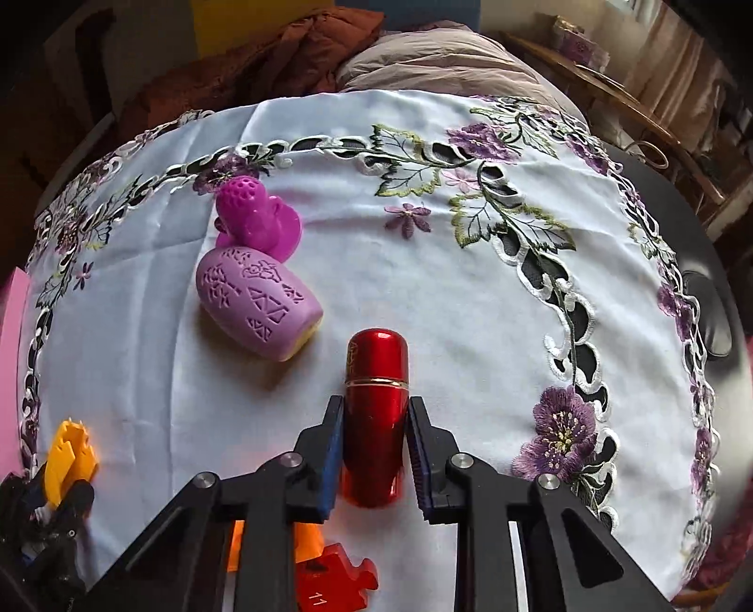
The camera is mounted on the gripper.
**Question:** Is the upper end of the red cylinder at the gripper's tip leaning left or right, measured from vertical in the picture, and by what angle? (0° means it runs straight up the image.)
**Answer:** Right by 4°.

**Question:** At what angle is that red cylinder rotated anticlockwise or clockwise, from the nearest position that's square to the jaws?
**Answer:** Clockwise by 5°.

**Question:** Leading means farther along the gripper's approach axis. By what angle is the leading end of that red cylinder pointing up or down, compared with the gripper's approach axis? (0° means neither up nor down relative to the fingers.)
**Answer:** Up by 60°.

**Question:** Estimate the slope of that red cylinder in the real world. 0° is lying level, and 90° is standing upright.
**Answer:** 5°.

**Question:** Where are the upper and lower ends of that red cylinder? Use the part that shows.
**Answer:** (382, 328) and (368, 508)

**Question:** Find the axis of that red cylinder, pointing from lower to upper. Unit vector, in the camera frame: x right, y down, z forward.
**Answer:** x=0.07, y=-0.94, z=0.34

